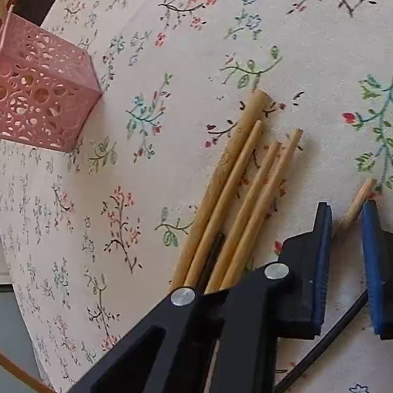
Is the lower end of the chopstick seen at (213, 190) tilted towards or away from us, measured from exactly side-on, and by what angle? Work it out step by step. Ends: lower (173, 291); upper (262, 91)
Axis, upper to lower (right, down, forward): x=-0.40, y=0.87, z=0.29
Result: 16 degrees away from us
